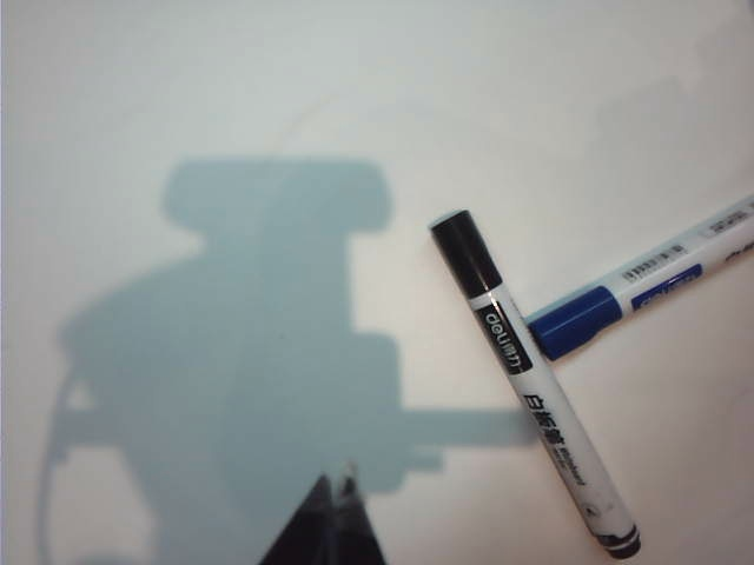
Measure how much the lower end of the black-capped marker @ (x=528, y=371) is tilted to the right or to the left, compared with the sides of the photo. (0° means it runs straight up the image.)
right by 28°
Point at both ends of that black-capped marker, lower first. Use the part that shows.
(x=628, y=557) and (x=446, y=216)
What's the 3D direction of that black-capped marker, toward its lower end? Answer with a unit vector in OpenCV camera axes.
x=0.47, y=0.88, z=0.02
